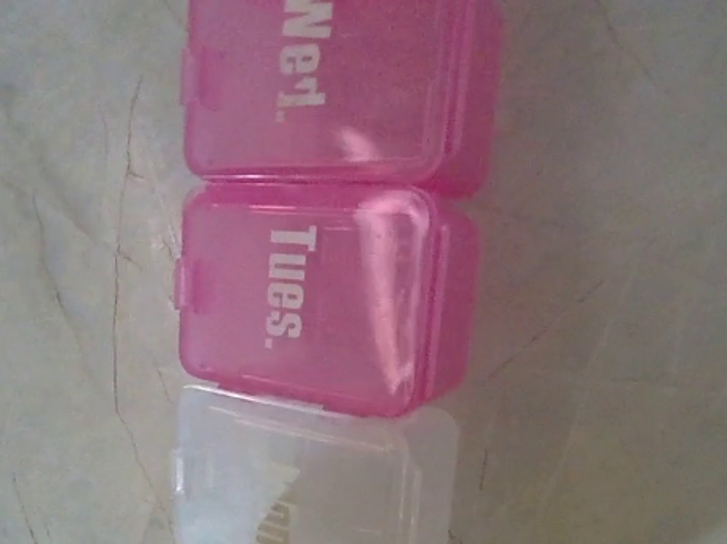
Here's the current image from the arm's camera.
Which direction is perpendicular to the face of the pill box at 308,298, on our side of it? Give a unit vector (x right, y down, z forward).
(-0.39, -0.02, -0.92)

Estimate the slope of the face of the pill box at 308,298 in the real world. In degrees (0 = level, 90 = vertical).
8 degrees

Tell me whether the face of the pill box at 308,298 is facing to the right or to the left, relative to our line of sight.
Left

